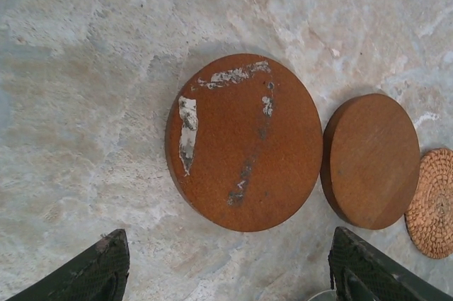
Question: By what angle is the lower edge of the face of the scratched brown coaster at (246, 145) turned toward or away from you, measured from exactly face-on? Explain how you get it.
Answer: Normal (right, down, forward): (0.43, 0.00, -0.90)
Result: 1° toward me

